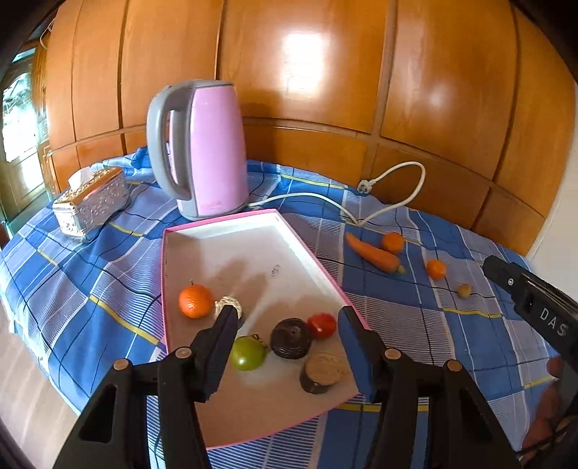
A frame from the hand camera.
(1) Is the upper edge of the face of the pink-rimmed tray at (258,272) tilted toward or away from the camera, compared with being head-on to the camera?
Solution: Away.
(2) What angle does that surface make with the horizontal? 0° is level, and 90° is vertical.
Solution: 1°.
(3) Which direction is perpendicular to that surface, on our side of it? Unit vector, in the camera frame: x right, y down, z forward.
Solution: x=0.10, y=-0.80, z=-0.59
